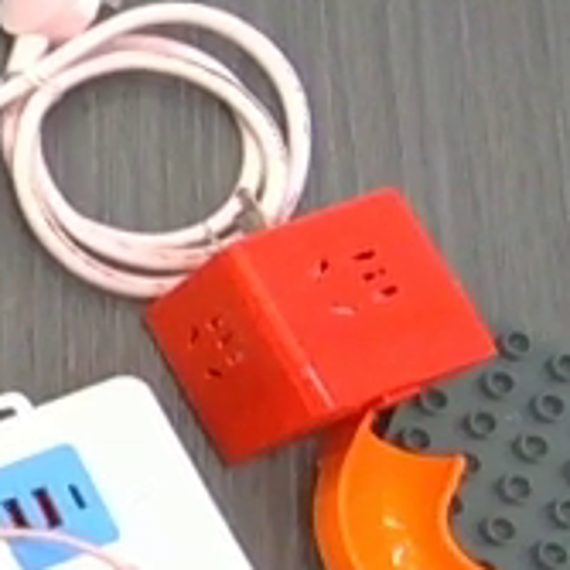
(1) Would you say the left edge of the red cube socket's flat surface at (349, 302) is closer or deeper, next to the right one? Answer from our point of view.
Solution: closer
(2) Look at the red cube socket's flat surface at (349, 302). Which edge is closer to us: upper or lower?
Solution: lower
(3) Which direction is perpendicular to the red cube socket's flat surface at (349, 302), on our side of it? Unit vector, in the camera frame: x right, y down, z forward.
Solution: [0.45, -0.38, -0.81]
